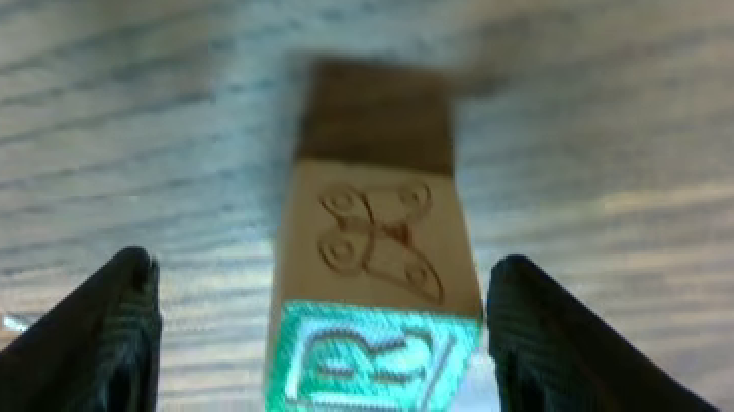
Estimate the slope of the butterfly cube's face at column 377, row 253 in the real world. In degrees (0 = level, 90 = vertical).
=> 89 deg
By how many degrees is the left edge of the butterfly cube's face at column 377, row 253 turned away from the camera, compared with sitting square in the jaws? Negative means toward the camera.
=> -8
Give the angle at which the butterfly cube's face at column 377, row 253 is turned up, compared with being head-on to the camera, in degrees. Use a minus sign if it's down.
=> 40
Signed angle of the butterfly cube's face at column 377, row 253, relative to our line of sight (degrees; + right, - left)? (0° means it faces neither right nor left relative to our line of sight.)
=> 13
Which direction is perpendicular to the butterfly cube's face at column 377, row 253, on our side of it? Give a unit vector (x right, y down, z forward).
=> (0.16, -0.68, -0.71)
